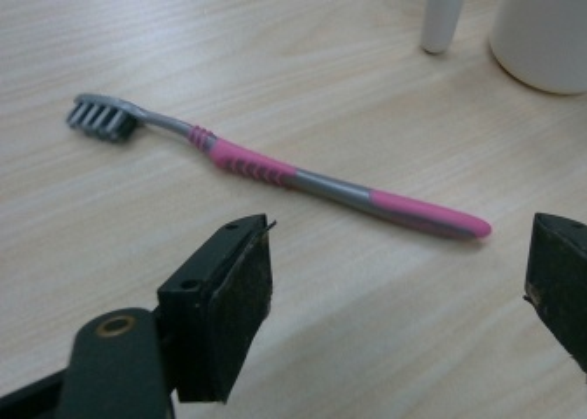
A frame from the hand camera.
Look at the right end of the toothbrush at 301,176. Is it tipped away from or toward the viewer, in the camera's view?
Toward.
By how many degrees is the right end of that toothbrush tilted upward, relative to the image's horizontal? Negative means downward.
-19
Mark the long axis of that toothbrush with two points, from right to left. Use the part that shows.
487,242 and 74,96
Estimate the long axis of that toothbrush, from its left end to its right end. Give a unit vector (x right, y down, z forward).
[0.90, 0.33, -0.29]
